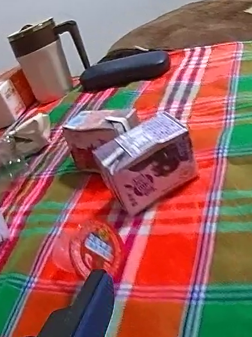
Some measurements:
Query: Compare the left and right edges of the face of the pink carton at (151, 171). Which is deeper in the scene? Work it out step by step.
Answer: Normal (right, down, forward): (0.44, 0.45, -0.78)
Result: right
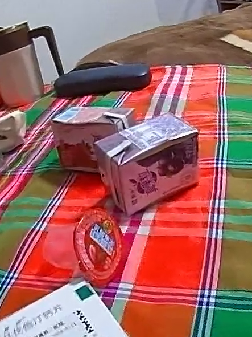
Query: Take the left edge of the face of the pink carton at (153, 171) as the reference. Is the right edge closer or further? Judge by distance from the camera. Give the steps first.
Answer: Normal (right, down, forward): (0.52, 0.43, -0.74)
Result: further
